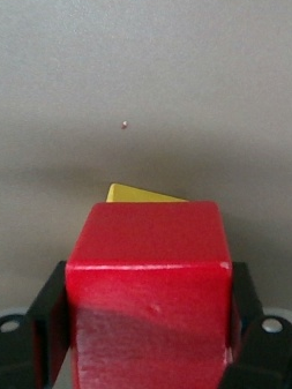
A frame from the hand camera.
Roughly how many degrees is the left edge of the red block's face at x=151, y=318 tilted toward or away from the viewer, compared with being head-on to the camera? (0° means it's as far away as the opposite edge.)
away from the viewer by 2 degrees
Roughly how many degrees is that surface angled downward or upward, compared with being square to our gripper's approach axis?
downward by 4 degrees
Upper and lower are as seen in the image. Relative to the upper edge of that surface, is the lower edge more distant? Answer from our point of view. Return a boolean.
true
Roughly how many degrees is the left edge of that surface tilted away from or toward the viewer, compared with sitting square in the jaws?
toward the viewer by 2 degrees
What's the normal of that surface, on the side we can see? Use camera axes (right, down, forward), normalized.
x=-0.05, y=0.33, z=-0.94
